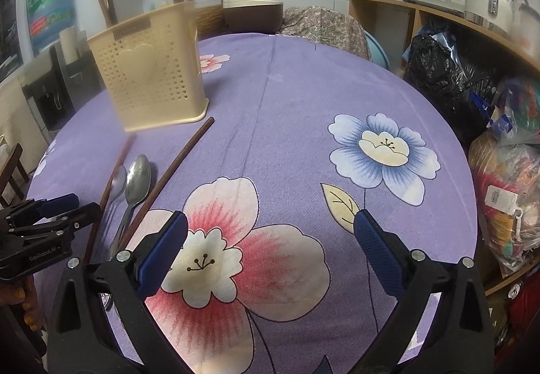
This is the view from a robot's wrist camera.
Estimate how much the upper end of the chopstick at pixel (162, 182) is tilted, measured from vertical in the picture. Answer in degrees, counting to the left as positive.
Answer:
-35
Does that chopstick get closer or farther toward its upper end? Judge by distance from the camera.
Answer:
Farther
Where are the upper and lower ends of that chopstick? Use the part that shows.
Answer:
(213, 117) and (119, 250)
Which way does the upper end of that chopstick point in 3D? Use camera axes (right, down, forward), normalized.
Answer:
x=0.29, y=-0.78, z=0.56
